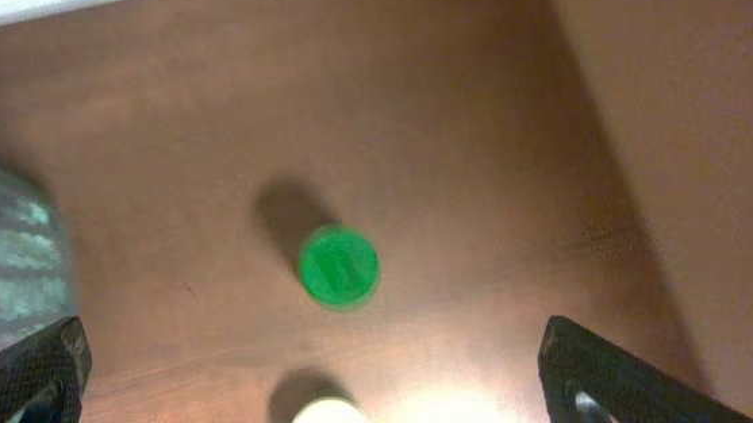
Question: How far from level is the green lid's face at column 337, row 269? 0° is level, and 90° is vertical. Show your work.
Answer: Normal (right, down, forward): [0.20, -0.07, -0.98]
Up: [0.19, -0.13, -0.97]
Result: 3 deg

